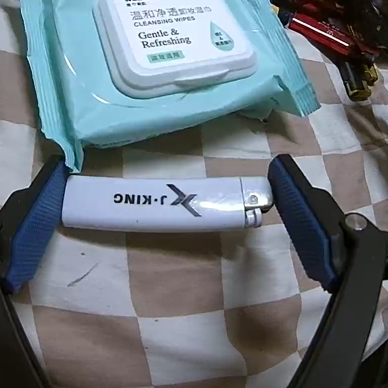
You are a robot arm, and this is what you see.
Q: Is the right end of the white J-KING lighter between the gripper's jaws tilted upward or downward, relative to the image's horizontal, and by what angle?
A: down by 1°
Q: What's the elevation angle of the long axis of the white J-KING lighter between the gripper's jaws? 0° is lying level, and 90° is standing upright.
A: 15°
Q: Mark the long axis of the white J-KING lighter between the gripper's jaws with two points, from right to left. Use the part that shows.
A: <272, 203> and <61, 200>
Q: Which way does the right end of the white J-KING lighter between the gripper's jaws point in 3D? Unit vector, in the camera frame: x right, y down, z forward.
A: [0.99, 0.00, 0.13]
